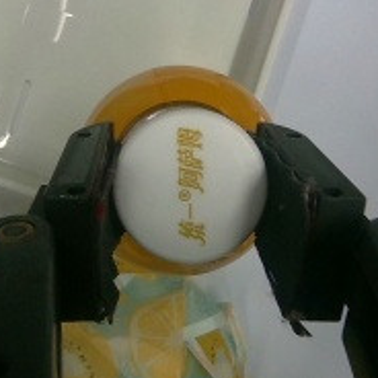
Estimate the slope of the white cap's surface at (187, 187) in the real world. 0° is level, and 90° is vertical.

2 degrees

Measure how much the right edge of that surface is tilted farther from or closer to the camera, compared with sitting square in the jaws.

closer to the camera by 3 degrees

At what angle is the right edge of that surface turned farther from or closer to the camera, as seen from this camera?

farther from the camera by 3 degrees

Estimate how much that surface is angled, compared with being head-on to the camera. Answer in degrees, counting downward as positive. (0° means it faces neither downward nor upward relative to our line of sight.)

5

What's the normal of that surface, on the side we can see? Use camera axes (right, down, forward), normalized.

(0.05, 0.10, -0.99)

